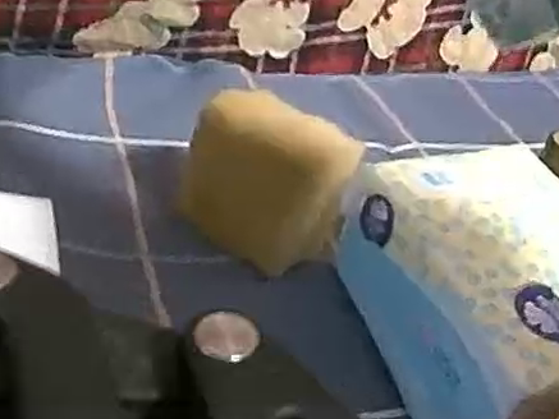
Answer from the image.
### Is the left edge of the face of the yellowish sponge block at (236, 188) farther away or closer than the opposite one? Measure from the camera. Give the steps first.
Normal (right, down, forward): (-0.57, 0.31, -0.76)
Result: farther away

